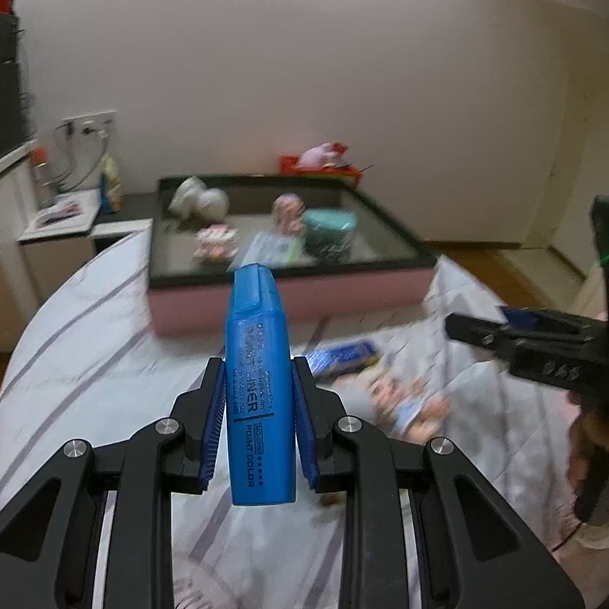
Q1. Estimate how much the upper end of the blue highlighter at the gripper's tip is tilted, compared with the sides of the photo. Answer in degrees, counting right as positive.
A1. -2

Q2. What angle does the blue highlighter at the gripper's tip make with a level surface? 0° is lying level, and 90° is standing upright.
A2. 18°

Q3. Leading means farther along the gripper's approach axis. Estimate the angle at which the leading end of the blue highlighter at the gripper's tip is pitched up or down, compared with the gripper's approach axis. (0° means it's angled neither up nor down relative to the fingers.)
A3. 40° up

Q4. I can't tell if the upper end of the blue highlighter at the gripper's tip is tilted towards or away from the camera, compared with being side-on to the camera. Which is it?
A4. Away

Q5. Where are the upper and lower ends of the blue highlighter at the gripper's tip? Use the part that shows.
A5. (253, 264) and (263, 505)

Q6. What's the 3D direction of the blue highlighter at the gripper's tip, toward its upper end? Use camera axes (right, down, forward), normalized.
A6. x=-0.12, y=-0.85, z=0.51

